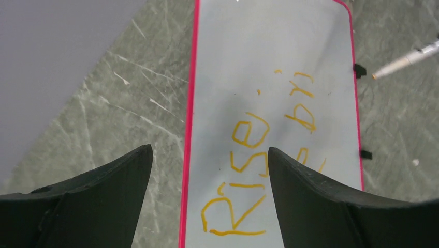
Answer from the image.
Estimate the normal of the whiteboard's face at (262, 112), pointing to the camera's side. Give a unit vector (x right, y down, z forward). (0.43, -0.15, -0.89)
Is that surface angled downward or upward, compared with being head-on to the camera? up
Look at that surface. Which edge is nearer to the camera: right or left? left
